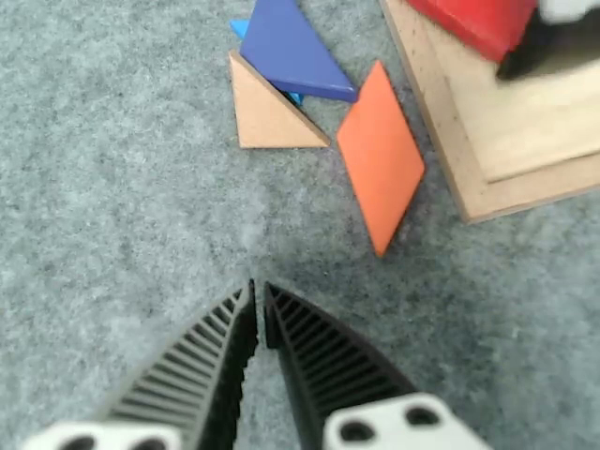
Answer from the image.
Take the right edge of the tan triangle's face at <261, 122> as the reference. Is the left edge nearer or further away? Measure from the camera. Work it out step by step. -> Normal (right, down, forward): x=-0.09, y=0.14, z=-0.99
Result: further away
